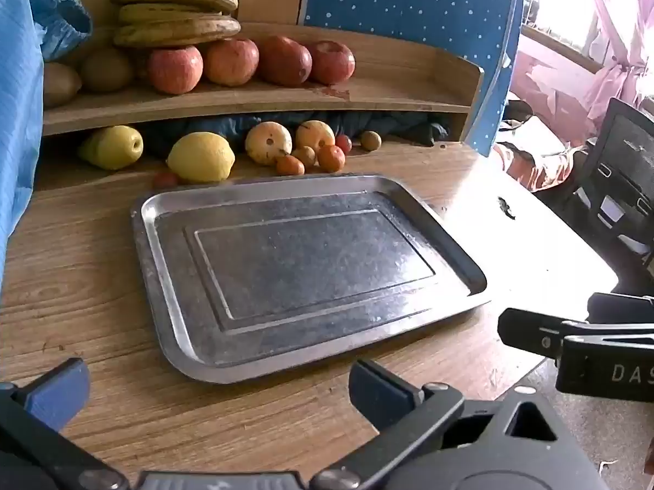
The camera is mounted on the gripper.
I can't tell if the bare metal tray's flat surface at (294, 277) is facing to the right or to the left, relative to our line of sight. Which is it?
Right
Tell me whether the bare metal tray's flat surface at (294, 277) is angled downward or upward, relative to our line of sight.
Up
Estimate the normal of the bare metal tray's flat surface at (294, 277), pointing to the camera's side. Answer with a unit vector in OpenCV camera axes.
[0.25, -0.75, -0.61]
